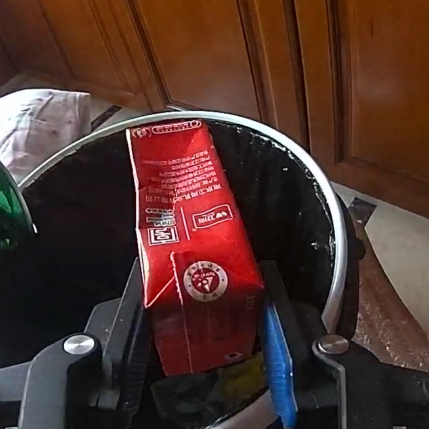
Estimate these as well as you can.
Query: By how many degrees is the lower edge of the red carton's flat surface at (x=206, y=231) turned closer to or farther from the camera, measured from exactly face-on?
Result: 40 deg closer to the camera
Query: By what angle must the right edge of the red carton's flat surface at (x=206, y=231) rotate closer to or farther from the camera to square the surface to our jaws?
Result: turn it 2 deg farther from the camera
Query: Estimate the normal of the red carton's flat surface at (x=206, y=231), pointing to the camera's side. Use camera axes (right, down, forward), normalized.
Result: [-0.01, -0.68, -0.74]
